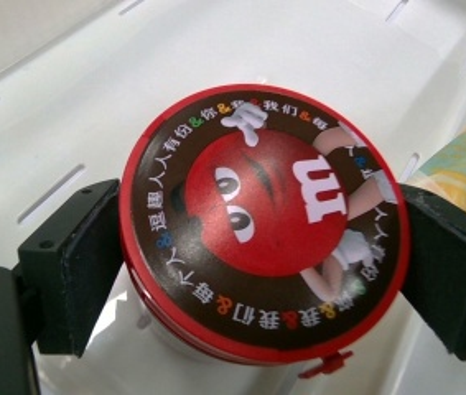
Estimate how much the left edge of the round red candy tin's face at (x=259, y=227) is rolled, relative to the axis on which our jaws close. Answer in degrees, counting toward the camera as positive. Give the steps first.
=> Normal (right, down, forward): [0.17, -0.38, -0.91]
Line between the fingertips: [1.00, 0.00, 0.05]
Result: 7
